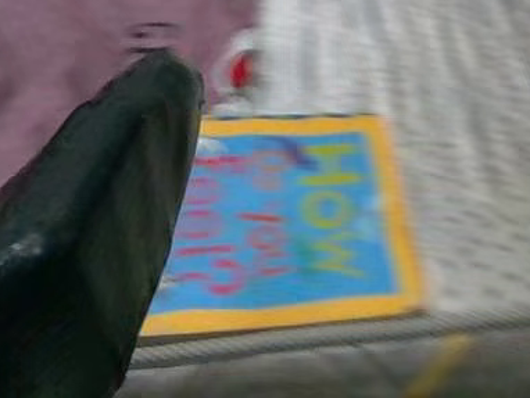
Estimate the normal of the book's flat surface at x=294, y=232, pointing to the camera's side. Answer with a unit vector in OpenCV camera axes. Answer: x=0.00, y=-0.57, z=-0.82
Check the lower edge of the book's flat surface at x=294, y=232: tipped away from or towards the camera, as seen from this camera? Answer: Towards.
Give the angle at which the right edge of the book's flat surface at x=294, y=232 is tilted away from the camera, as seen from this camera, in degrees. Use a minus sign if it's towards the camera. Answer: 2
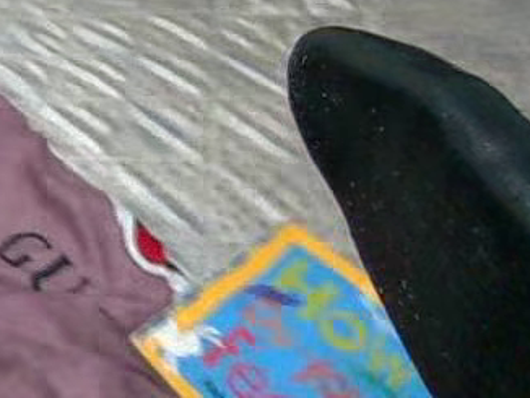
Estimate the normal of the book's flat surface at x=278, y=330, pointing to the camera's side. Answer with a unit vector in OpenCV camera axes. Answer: x=0.17, y=-0.70, z=-0.69
